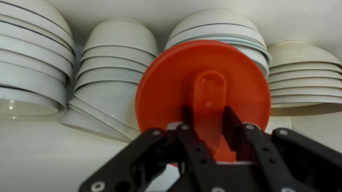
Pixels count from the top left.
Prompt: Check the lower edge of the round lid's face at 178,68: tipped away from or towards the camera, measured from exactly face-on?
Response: Away from the camera.

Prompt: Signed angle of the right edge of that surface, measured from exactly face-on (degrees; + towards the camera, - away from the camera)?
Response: -7

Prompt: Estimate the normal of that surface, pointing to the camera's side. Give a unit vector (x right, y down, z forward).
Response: [0.09, 0.39, -0.92]

